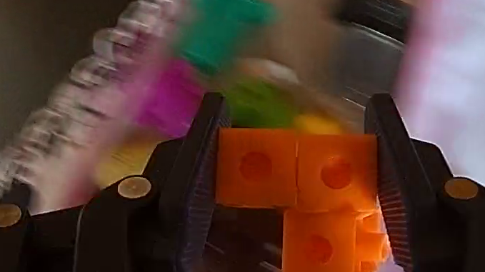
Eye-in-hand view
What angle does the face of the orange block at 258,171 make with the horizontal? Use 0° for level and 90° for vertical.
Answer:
16°.
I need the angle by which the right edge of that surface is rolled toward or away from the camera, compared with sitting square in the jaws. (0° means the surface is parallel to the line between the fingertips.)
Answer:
11° toward the camera.
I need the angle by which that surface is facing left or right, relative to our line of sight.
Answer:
16° left.
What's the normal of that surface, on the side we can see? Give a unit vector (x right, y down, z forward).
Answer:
(-0.30, -0.15, -0.94)
